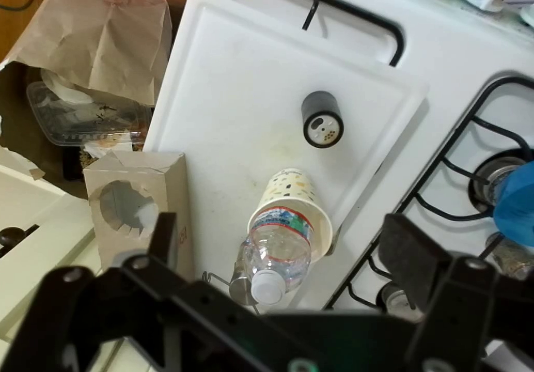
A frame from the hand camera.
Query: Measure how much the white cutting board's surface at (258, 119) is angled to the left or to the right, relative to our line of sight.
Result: To the left by 5 degrees
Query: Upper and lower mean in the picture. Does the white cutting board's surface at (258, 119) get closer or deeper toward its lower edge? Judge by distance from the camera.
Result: Deeper
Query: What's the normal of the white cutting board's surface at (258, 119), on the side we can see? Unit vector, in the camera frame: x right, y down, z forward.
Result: (-0.08, 0.41, -0.91)
